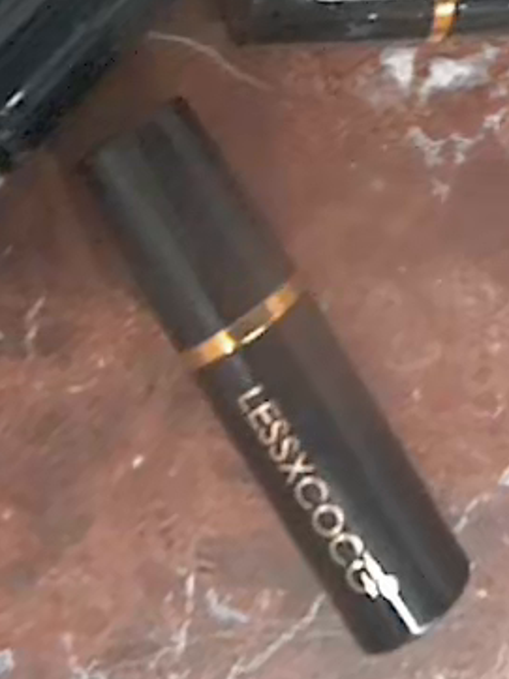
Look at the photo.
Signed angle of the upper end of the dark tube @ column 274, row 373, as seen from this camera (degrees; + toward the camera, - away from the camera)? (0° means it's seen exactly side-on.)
12
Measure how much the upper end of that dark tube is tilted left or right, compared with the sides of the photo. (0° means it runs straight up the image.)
31 degrees left.
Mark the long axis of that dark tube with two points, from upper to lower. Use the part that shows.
column 124, row 126 and column 431, row 631
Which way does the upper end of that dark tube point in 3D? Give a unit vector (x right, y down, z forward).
x=-0.54, y=-0.82, z=-0.18
